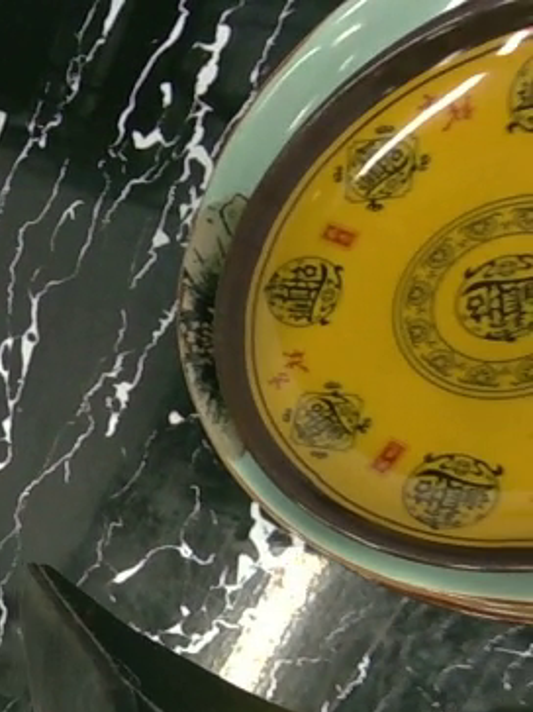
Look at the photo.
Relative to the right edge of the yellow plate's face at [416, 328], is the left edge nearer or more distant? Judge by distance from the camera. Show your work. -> Normal (right, down, forward): [-0.42, -0.18, -0.89]
Result: more distant
